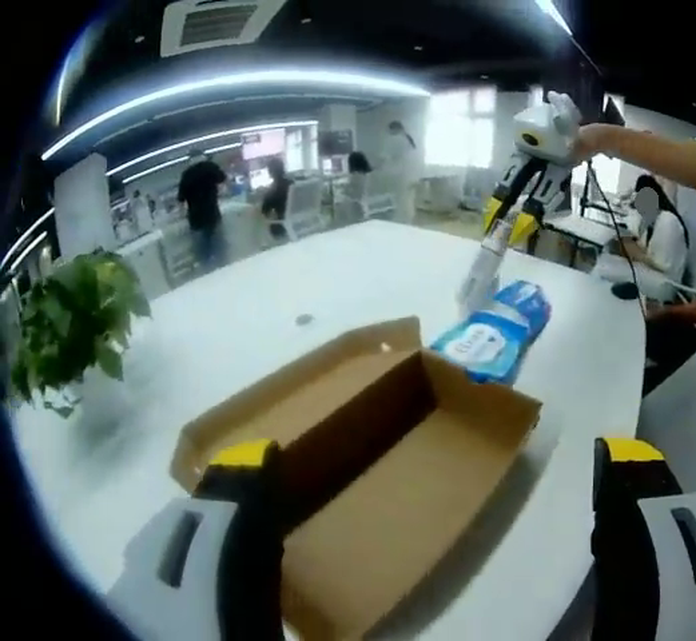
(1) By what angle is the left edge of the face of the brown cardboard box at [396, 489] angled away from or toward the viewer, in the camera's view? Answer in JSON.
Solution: {"direction": "away", "degrees": 2}
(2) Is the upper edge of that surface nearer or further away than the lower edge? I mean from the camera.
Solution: further away
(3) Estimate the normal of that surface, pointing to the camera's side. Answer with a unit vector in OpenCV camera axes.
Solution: (-0.10, -0.82, -0.56)
